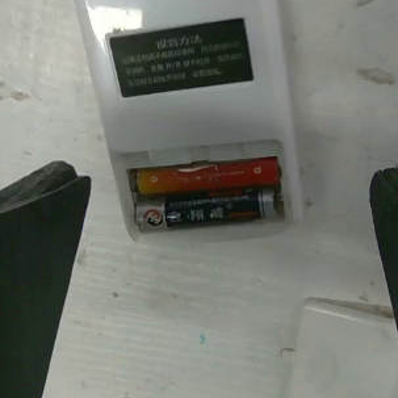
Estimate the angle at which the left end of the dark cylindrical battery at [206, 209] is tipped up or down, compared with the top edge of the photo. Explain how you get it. Ends: left [135, 216]; right [276, 202]
Result: 6 deg down.
